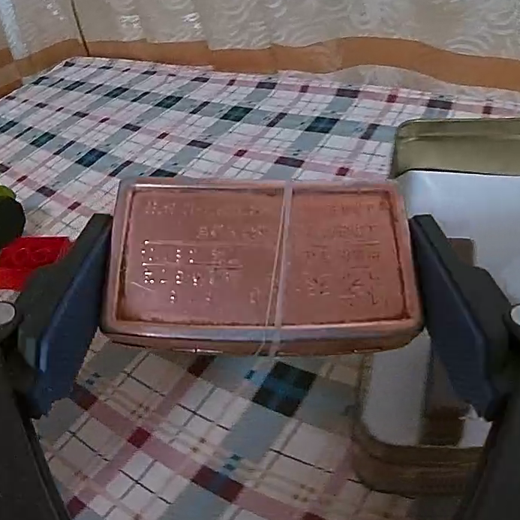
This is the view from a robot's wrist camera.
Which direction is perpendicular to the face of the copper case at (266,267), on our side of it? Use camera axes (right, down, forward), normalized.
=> [0.00, -0.38, -0.93]
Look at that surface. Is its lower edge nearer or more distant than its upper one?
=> nearer
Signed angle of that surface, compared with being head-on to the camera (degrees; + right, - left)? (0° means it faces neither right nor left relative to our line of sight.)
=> 1
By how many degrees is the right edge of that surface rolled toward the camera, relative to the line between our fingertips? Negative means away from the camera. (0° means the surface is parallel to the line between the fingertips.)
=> 0
